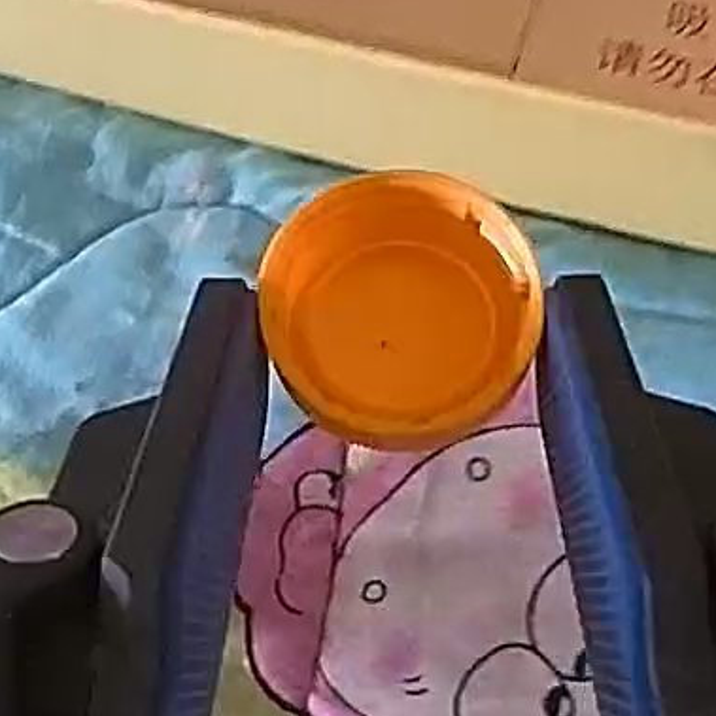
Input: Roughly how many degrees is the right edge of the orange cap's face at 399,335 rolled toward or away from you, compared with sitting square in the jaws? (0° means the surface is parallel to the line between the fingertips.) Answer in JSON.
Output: {"direction": "toward", "degrees": 2}
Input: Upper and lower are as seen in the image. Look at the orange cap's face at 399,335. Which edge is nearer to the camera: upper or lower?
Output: Lower.
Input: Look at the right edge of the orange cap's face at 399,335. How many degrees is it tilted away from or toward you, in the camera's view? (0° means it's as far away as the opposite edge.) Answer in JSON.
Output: {"direction": "toward", "degrees": 2}
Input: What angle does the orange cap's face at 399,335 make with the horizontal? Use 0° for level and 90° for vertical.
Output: 5°.
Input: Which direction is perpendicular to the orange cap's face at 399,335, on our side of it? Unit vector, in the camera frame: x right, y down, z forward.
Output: (-0.07, -0.32, -0.95)
